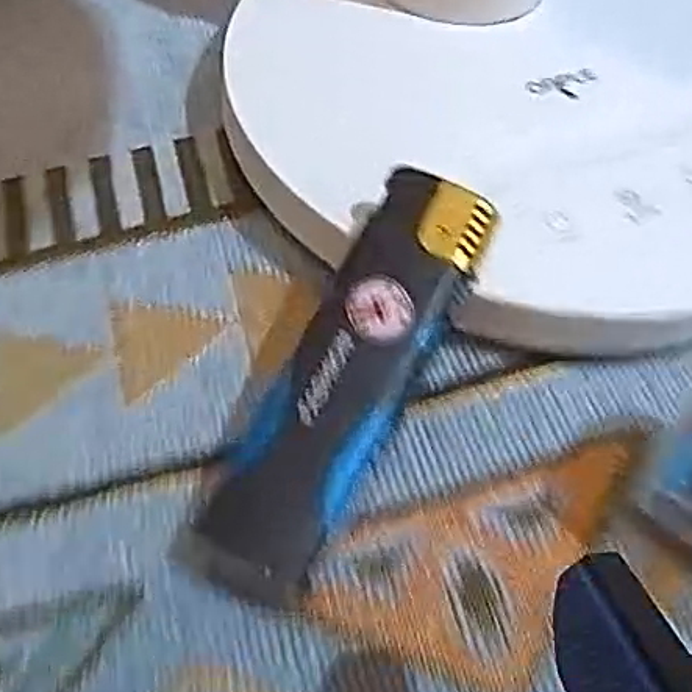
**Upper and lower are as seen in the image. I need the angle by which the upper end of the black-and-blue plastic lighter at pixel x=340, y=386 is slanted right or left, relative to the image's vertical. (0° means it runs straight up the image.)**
right by 28°

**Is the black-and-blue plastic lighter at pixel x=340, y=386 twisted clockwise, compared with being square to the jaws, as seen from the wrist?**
yes

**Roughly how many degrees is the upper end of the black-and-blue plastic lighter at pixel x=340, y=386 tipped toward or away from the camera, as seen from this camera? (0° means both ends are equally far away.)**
away by 17°

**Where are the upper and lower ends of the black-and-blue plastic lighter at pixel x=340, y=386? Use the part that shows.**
x=448, y=177 and x=228, y=593

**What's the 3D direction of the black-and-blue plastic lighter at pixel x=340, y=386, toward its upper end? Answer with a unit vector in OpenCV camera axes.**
(0.44, -0.84, 0.32)

